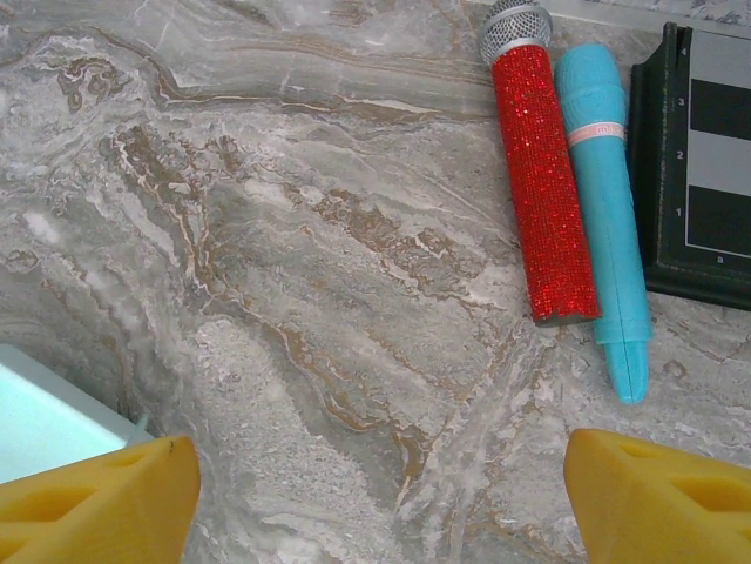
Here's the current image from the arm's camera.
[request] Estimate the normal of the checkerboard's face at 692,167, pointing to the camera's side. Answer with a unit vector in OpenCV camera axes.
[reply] x=-0.01, y=-0.26, z=-0.97
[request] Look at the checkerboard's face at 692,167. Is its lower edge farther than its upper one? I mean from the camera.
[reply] Nope.
